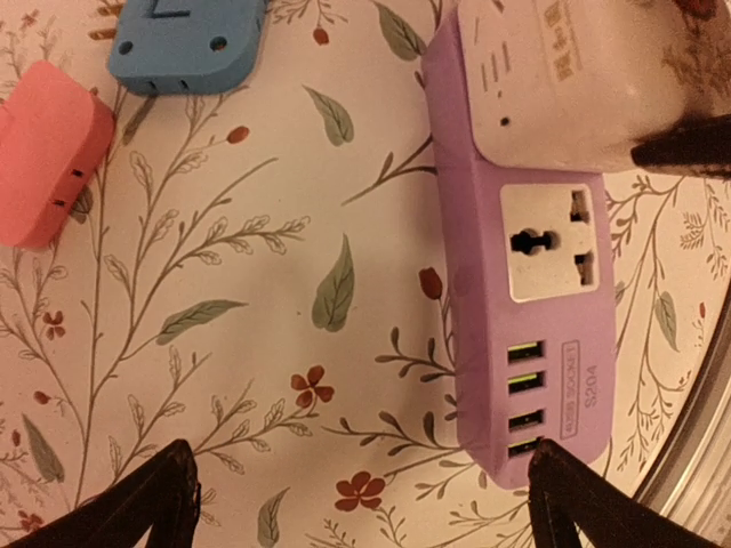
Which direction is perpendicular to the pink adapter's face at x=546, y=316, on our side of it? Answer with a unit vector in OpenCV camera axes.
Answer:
(0.10, 0.03, -0.99)
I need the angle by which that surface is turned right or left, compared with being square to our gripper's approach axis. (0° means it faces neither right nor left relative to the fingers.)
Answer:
6° right
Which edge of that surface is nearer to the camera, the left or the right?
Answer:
the left edge
